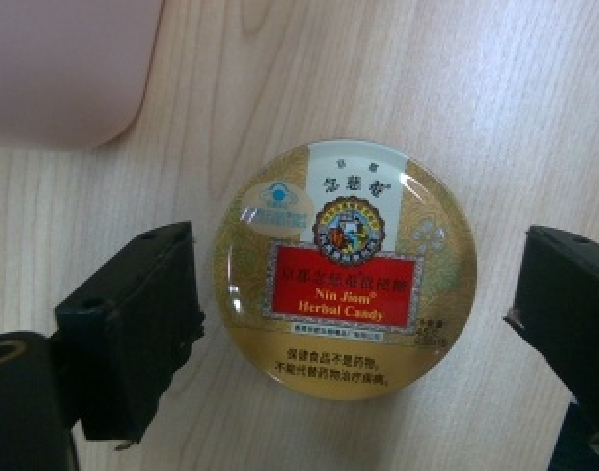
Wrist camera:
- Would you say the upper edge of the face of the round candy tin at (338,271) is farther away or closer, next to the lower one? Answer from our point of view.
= Closer
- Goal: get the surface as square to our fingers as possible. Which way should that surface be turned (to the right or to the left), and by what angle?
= Turn it to the right by 2°
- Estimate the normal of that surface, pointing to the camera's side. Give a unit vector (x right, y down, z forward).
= [-0.08, 0.12, -0.99]
